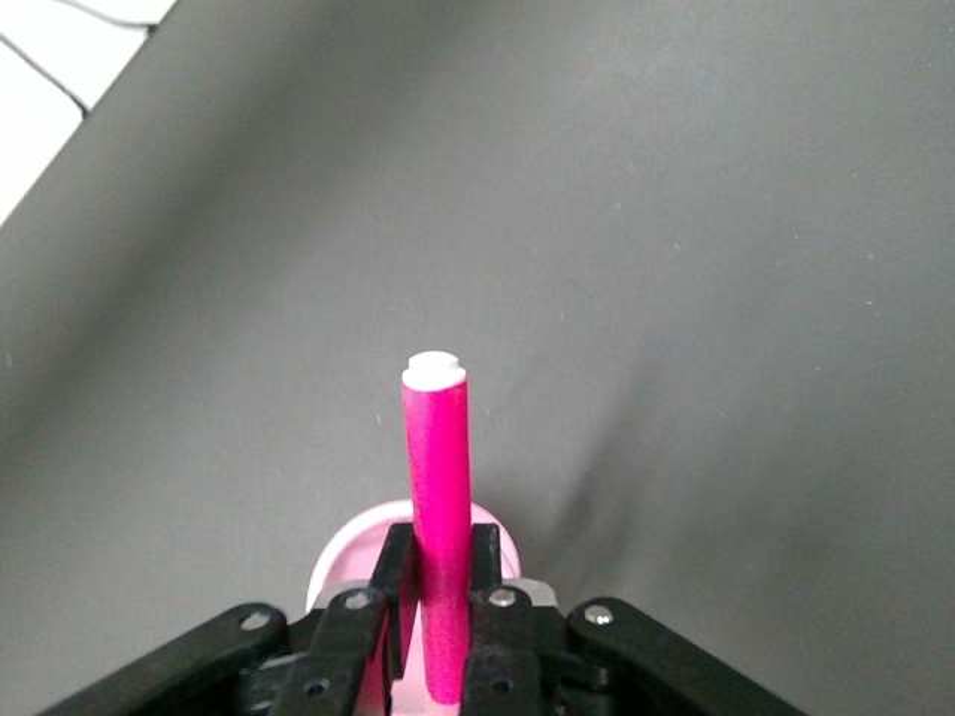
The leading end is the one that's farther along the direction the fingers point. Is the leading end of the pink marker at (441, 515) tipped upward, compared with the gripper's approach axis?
no
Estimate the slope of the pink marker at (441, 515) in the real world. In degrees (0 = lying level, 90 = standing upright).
33 deg
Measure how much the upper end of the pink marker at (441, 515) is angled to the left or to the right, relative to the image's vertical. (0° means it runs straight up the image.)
left by 2 deg
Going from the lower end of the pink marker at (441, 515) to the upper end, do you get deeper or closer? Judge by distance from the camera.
closer
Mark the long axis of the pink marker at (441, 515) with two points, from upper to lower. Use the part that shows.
(434, 351) and (449, 703)
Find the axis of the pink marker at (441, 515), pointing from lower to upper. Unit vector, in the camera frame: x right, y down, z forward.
[-0.01, -0.93, -0.36]
